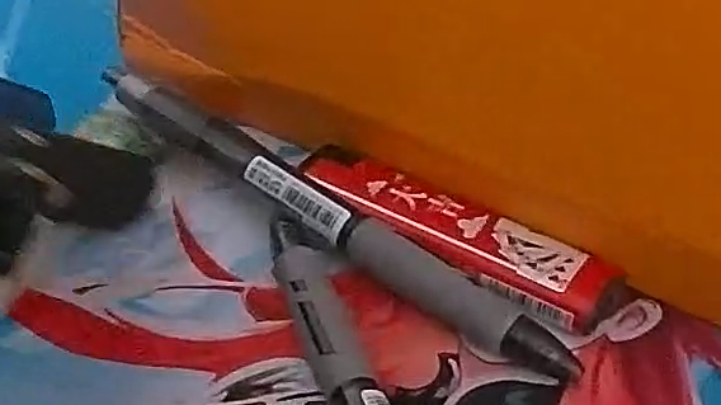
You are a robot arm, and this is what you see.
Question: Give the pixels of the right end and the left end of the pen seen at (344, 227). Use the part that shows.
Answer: (578, 377) and (113, 75)

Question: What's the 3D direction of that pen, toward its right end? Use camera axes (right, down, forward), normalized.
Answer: (0.72, 0.45, -0.52)

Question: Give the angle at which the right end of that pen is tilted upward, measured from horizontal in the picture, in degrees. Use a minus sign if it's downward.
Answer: -33

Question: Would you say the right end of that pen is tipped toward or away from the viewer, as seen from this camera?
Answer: toward the viewer

